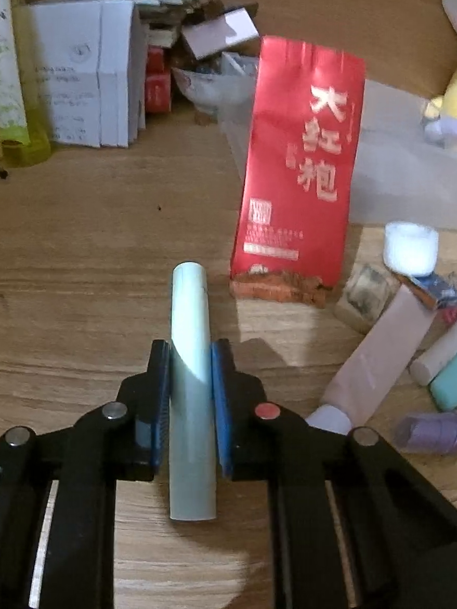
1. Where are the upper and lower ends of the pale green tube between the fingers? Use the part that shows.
(x=191, y=262) and (x=193, y=521)
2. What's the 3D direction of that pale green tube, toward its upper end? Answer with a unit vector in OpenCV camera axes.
(-0.07, -0.88, 0.46)
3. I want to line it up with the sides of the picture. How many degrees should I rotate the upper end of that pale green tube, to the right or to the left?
Turn it right by 1°
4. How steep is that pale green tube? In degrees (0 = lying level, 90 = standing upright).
6°
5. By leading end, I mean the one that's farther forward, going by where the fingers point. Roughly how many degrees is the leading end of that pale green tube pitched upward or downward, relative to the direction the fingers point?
Up by 40°
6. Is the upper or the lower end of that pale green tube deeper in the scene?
Upper
